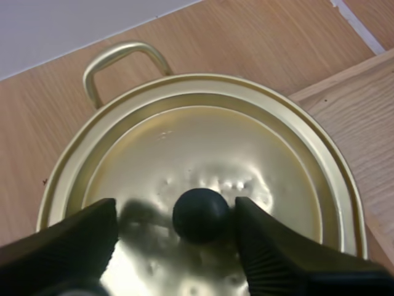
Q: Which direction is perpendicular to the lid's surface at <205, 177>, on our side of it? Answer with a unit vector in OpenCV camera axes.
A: x=0.01, y=-0.32, z=-0.95
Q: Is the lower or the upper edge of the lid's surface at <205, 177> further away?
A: Upper.
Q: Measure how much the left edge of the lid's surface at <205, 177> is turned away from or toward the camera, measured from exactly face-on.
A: Toward by 2 degrees.
